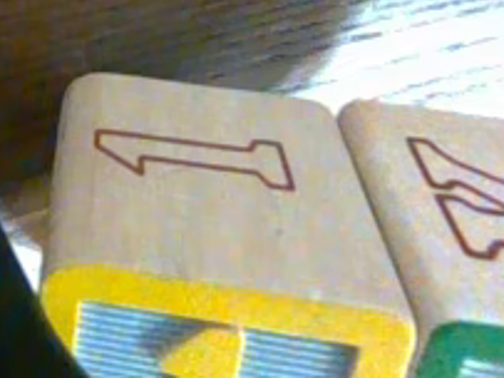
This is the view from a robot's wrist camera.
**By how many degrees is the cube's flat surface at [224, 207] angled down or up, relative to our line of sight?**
44° up

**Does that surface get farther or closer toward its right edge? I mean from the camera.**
farther

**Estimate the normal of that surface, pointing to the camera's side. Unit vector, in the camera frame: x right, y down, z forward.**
x=0.24, y=-0.70, z=-0.68

